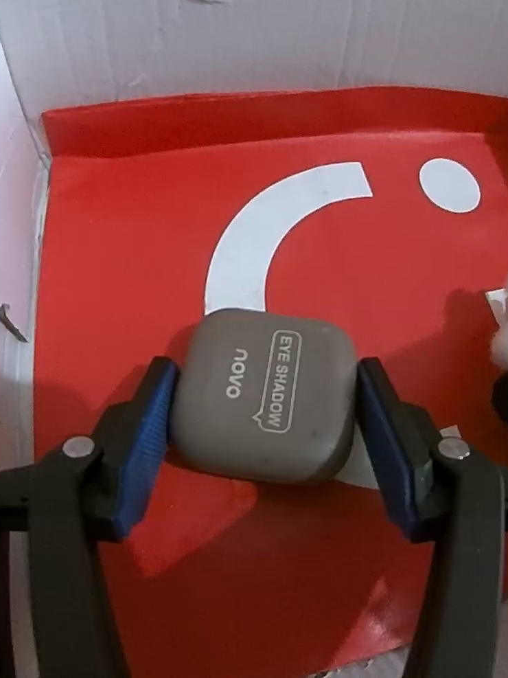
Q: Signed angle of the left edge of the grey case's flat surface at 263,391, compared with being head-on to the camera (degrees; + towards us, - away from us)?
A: 4
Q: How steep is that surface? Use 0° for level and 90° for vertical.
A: 6°.
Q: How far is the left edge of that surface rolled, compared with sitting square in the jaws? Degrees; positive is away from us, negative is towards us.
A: -3
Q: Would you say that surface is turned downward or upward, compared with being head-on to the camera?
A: Up.
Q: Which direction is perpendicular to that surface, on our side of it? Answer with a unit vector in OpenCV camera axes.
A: [0.05, -0.49, -0.87]
